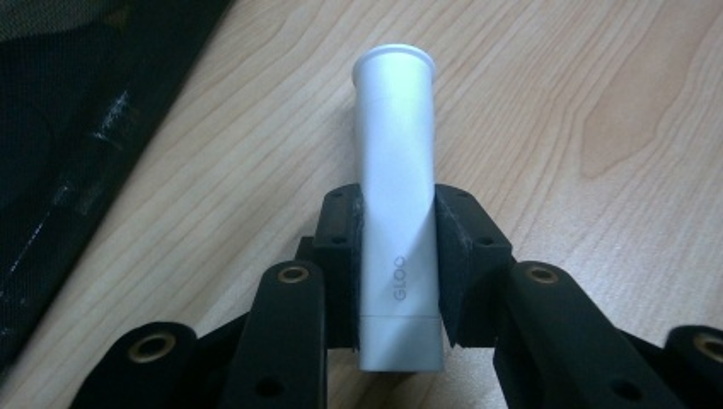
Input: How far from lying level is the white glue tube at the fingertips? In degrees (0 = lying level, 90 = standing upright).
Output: 14°
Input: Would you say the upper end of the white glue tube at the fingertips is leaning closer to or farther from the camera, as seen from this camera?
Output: Farther from the camera
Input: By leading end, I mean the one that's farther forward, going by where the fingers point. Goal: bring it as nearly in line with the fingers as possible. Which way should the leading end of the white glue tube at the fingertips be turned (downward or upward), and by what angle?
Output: Turn it downward by 63°
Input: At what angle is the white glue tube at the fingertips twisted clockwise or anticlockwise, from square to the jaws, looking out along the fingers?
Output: 0°
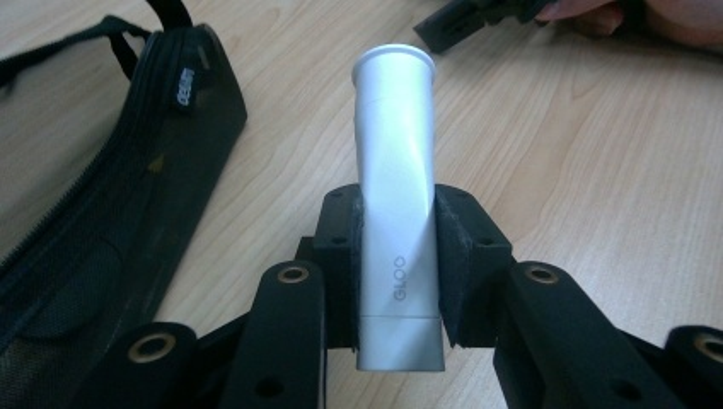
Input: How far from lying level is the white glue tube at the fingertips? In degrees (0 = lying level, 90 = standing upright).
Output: 10°
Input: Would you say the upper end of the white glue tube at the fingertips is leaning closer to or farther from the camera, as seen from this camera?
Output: Farther from the camera
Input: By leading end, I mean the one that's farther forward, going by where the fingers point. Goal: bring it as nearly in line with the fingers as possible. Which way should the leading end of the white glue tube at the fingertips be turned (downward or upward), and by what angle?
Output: Turn it downward by 53°
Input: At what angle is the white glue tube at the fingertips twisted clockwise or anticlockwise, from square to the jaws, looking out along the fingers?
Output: Anticlockwise by 1°
